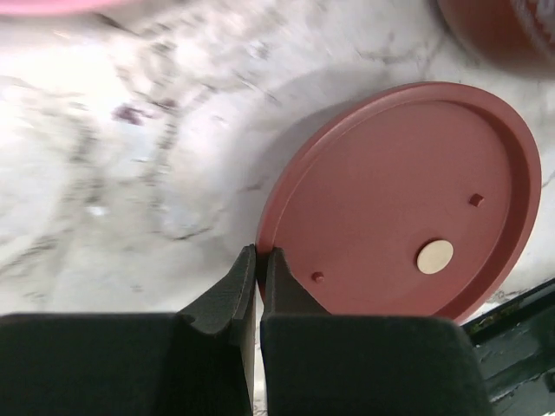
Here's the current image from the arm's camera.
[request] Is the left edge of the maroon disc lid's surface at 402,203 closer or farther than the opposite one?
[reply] closer
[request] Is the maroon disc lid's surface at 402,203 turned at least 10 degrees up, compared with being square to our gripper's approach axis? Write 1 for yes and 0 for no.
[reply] 1
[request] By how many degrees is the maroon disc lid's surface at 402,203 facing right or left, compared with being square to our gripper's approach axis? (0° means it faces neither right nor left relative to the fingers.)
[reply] 14 degrees right
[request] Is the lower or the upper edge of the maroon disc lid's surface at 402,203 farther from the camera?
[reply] lower
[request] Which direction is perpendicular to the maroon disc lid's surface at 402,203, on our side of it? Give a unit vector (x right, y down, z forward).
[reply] x=0.22, y=0.42, z=-0.88
